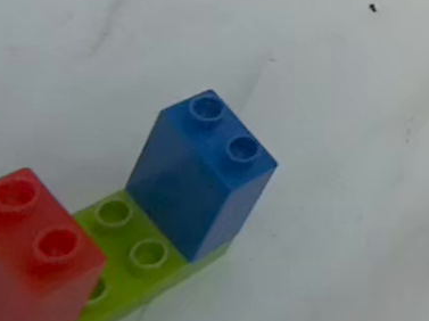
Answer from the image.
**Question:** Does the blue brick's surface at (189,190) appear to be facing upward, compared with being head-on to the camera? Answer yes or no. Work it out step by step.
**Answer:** Normal (right, down, forward): [-0.75, 0.44, -0.50]
Result: no

